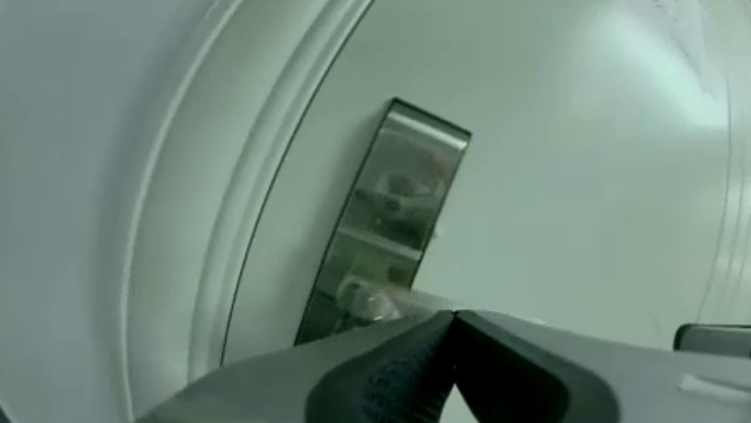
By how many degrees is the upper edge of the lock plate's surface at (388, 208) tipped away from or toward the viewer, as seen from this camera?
4 degrees toward the viewer
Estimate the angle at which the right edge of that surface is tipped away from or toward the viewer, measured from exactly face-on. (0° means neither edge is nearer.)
4 degrees away from the viewer
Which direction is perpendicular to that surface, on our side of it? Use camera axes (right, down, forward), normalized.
(0.01, 0.08, -1.00)
